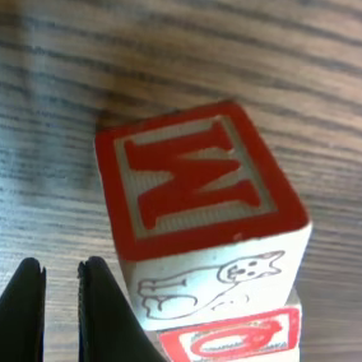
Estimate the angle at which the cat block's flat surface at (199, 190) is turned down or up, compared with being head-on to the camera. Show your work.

Normal (right, down, forward): [-0.05, -0.60, -0.80]
Result: 36 deg up

